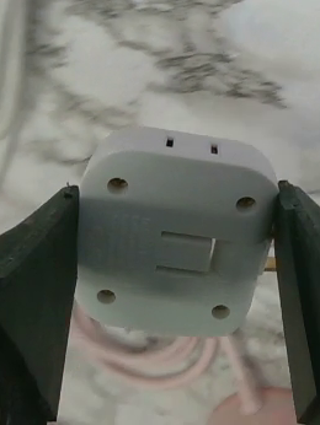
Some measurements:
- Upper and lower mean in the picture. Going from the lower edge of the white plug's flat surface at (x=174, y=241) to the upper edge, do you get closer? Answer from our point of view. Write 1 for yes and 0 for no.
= 1
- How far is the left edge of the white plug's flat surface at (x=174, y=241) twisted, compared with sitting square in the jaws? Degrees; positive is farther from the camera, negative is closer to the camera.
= 0
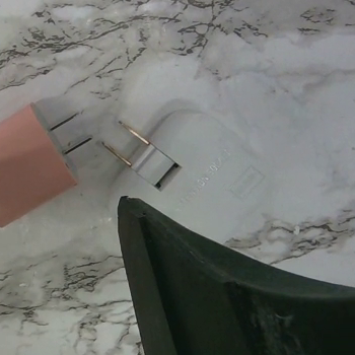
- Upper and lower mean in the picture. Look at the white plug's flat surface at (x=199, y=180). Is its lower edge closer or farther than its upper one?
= farther
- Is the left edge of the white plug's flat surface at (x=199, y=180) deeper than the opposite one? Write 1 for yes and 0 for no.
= 0
